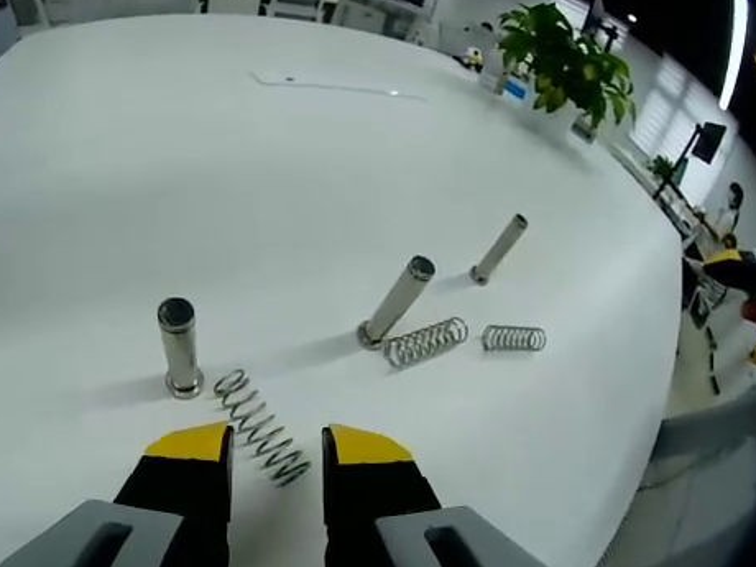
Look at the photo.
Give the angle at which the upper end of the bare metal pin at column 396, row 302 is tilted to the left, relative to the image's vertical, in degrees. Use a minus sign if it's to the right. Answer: -37
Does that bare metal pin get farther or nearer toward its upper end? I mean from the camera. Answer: nearer
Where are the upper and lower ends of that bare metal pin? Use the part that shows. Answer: column 428, row 259 and column 363, row 345
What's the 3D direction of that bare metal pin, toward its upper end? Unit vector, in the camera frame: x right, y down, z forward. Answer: (0.39, -0.60, -0.70)
